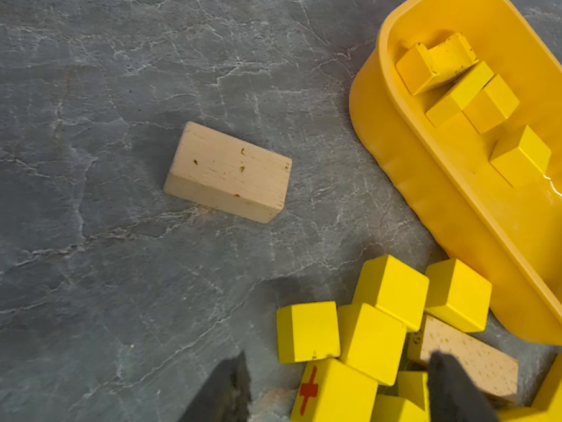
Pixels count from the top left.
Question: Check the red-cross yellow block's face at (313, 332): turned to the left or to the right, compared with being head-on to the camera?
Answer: right

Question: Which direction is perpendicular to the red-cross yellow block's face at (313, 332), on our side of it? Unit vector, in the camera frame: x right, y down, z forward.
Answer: [0.31, -0.27, -0.91]

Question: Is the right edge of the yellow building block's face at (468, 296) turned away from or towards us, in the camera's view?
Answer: away

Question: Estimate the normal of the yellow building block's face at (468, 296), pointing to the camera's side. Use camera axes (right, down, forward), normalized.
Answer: [0.34, -0.20, -0.92]

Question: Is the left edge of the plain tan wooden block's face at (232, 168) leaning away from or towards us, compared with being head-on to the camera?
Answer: towards

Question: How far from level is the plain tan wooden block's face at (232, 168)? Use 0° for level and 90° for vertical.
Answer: 0 deg

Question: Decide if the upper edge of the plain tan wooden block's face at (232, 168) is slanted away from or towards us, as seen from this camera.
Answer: away

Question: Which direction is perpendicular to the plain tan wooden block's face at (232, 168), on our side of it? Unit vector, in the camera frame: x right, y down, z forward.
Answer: [0.33, -0.25, -0.91]

